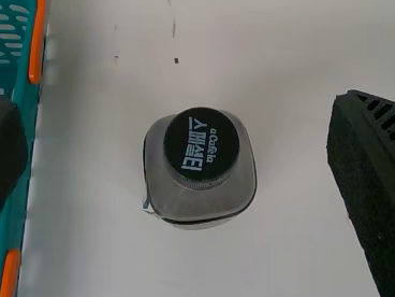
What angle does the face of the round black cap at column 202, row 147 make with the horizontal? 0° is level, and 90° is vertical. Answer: 1°
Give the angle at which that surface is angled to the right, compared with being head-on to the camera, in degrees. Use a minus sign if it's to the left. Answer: 1
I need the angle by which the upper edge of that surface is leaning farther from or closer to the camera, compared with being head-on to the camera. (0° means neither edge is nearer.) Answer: farther by 12°
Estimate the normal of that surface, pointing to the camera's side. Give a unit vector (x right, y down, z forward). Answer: [0.00, -0.21, -0.98]
